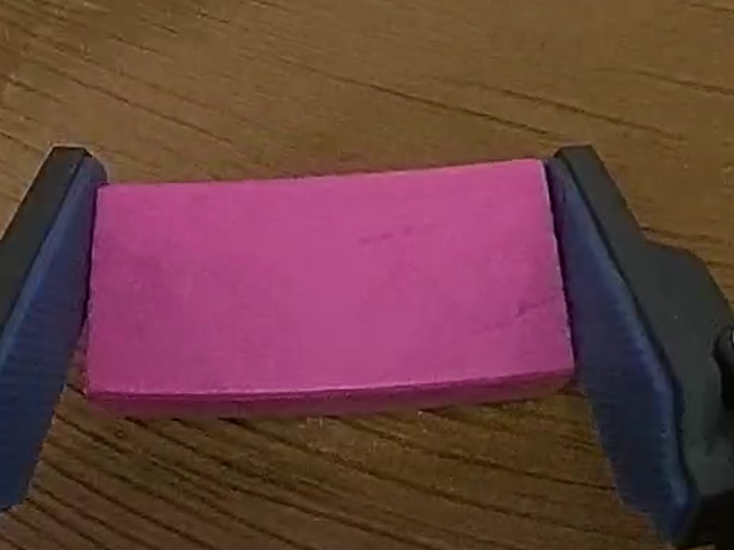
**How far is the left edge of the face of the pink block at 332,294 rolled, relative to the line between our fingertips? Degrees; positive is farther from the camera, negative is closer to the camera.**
3

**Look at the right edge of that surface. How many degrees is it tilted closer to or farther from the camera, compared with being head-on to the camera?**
closer by 2°

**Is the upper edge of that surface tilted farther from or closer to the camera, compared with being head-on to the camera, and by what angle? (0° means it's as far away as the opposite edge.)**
farther by 12°

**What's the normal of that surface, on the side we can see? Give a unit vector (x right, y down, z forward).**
[0.01, -0.22, -0.97]

